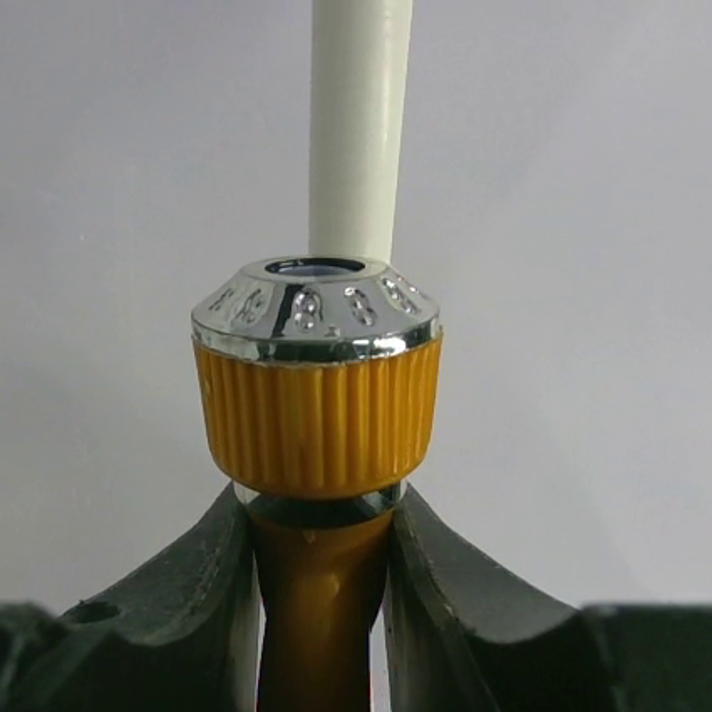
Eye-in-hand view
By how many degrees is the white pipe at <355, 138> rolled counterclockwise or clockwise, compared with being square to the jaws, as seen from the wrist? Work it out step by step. Ends: upper <357, 0>; lower <353, 259>
Axis, lower to upper (right, down, forward): (0.02, -0.90, -0.44)
Fingers: (-0.04, -0.73, 0.69)
Result: 0°
